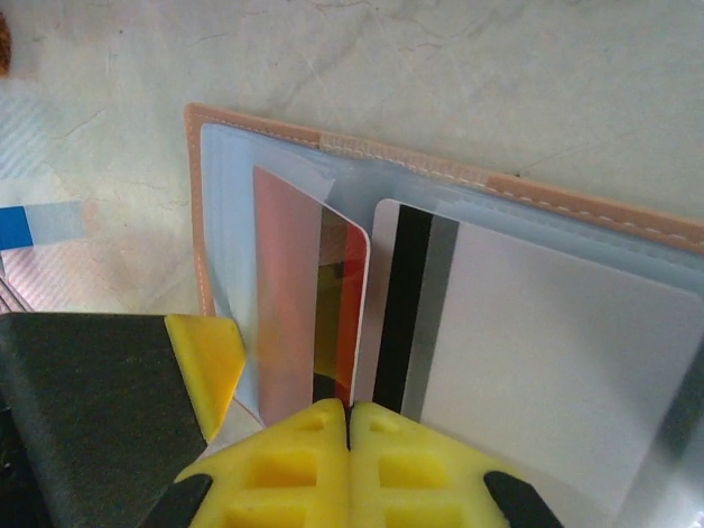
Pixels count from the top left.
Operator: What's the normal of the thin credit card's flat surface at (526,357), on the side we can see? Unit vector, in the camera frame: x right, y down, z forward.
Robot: [-0.70, 0.16, -0.70]
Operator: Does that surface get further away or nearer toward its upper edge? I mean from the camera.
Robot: Nearer.
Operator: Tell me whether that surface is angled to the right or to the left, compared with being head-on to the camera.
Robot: Left.
